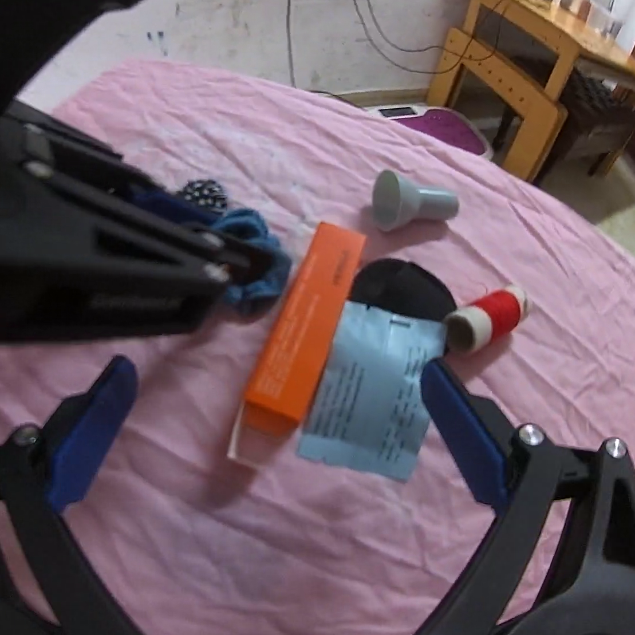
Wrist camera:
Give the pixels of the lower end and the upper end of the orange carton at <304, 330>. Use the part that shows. <262, 432> and <343, 227>
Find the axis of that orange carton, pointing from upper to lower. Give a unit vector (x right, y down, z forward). x=-0.32, y=0.86, z=-0.40
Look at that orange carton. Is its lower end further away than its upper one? no
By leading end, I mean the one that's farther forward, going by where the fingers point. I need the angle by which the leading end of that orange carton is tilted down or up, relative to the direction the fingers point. up by 44°
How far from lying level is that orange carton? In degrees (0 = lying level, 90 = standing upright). 1°
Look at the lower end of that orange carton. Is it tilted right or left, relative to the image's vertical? left
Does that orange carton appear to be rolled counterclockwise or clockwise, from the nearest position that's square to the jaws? clockwise
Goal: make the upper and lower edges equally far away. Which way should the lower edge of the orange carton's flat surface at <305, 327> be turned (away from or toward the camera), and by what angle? turn it away from the camera by 21°
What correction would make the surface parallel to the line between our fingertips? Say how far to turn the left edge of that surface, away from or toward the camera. turn it away from the camera by 1°
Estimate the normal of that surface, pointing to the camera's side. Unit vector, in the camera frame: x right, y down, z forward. x=0.12, y=-0.39, z=-0.91
